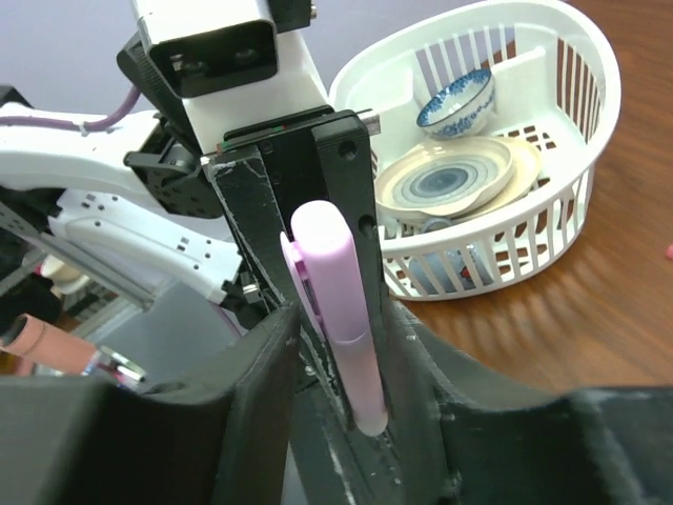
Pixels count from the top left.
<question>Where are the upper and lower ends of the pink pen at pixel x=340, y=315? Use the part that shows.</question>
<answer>x=303, y=204 and x=379, y=434</answer>
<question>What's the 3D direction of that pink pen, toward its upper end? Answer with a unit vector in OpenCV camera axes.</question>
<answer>[-0.20, -0.71, -0.67]</answer>
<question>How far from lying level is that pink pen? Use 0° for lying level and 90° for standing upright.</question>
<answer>73°</answer>
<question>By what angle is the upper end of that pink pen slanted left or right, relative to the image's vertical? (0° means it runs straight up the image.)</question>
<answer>18° left</answer>
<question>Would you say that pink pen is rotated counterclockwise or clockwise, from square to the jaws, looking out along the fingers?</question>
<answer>counterclockwise</answer>
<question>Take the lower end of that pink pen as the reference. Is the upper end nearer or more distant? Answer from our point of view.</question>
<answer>nearer</answer>
